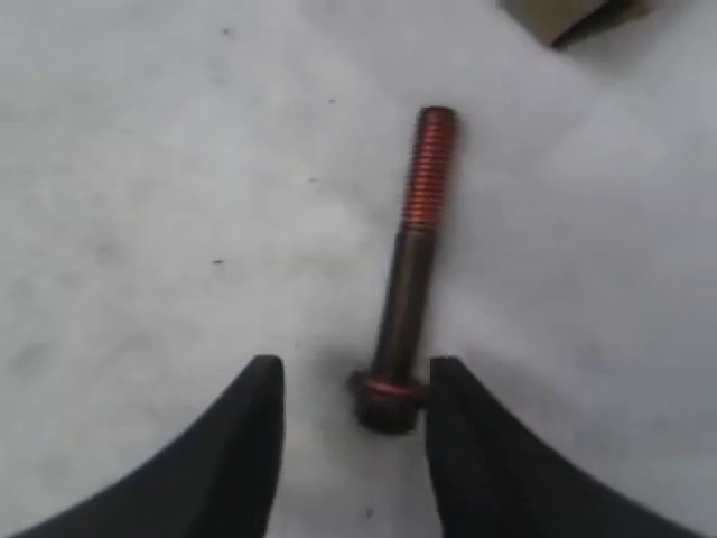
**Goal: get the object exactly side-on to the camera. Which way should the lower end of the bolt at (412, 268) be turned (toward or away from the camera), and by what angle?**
Turn it toward the camera by 7°

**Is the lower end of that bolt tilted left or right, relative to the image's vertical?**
Left

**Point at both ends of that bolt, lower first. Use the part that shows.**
(380, 432) and (443, 107)

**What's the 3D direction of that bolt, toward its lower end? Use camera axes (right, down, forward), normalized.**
x=-0.18, y=0.98, z=0.13

